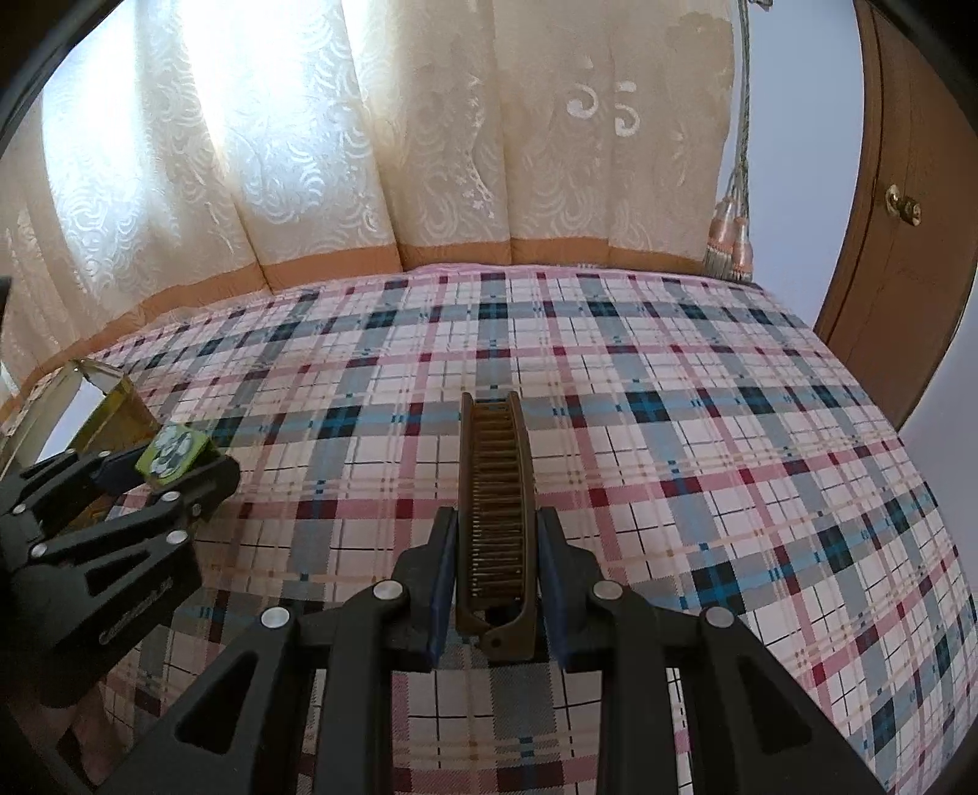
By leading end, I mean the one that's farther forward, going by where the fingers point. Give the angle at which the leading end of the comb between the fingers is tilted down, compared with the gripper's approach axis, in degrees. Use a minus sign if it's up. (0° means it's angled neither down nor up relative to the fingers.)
-35
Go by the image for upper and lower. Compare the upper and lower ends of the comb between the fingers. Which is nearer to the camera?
the lower end
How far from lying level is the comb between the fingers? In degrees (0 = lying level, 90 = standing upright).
4 degrees
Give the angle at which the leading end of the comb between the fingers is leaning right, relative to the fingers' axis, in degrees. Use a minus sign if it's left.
0
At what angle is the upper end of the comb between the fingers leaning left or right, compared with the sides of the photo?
0 degrees
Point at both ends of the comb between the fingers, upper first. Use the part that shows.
(495, 391) and (495, 663)
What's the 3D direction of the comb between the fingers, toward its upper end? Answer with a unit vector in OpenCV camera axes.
[0.01, -0.73, 0.69]
